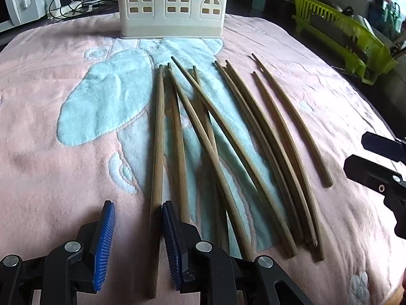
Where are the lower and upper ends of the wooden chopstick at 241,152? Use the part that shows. 293,256 and 171,56
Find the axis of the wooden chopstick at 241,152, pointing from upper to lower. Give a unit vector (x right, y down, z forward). [0.42, 0.78, -0.47]
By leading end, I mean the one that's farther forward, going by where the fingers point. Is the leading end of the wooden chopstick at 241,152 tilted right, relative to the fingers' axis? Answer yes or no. No
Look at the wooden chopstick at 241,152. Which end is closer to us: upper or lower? Lower
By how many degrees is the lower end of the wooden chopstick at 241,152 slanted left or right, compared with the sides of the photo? Right by 31 degrees
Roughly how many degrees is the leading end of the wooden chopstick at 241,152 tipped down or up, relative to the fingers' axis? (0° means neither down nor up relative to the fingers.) Up by 38 degrees
